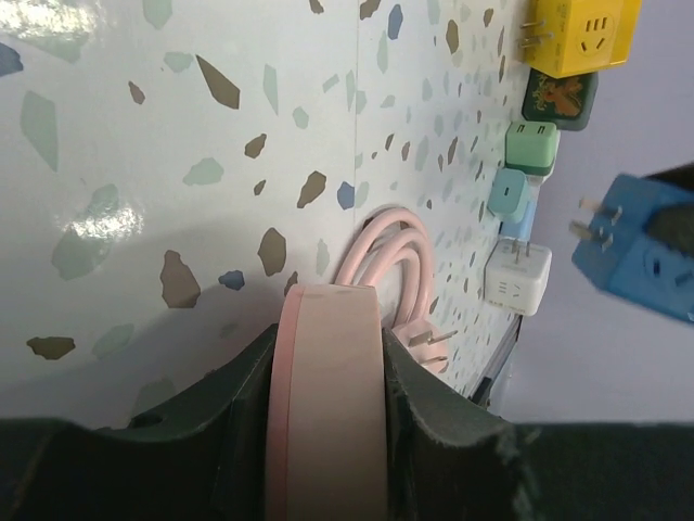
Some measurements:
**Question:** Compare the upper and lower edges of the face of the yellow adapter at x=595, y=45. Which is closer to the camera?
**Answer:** The upper edge.

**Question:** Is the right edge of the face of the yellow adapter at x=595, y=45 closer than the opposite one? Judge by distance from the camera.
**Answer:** No.

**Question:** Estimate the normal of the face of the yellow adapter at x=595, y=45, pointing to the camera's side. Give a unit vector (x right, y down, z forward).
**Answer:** (0.14, 0.58, -0.80)

